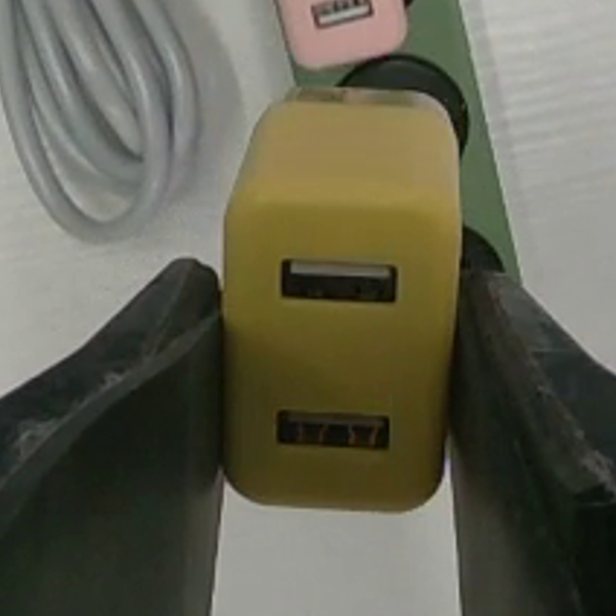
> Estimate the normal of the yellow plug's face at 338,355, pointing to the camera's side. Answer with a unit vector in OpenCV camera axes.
[-0.05, 0.37, -0.93]
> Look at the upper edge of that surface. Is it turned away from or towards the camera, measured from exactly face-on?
Towards.
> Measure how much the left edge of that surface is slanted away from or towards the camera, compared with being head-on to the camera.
1 degree away.
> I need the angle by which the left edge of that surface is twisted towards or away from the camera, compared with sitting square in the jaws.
0 degrees.
